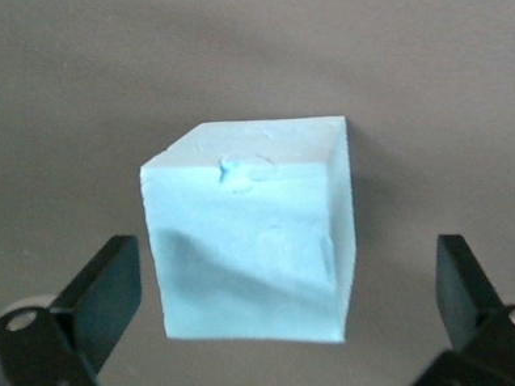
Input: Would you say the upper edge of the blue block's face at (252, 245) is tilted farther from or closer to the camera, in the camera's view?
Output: Closer.
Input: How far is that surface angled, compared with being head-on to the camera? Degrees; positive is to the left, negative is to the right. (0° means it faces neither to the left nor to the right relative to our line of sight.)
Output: 15
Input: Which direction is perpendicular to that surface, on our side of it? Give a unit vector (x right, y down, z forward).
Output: (-0.23, 0.36, -0.91)
